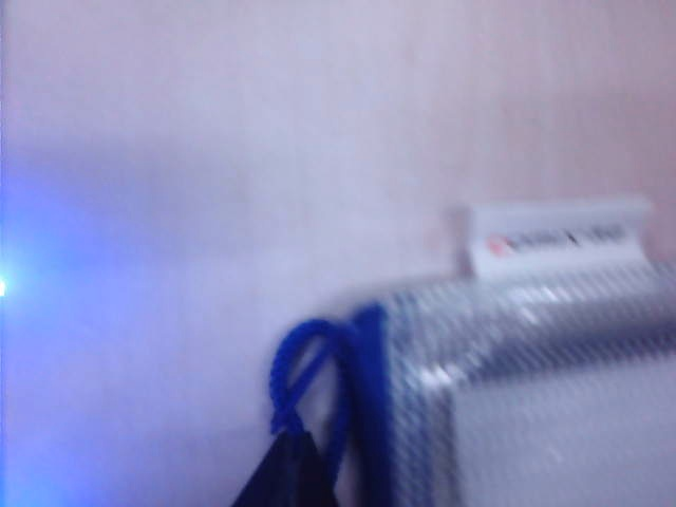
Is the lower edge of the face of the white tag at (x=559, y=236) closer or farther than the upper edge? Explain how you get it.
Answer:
Normal (right, down, forward): [0.02, -0.11, -0.99]
Result: Closer.
